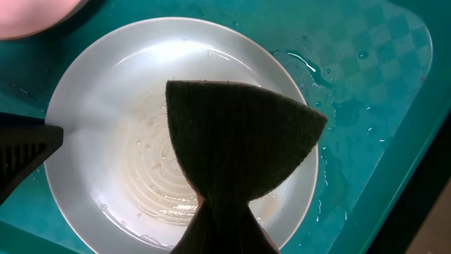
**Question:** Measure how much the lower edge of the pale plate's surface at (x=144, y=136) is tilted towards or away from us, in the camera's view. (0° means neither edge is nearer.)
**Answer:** 13° away

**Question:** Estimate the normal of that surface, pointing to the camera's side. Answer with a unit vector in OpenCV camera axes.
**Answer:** x=-0.03, y=0.16, z=-0.99

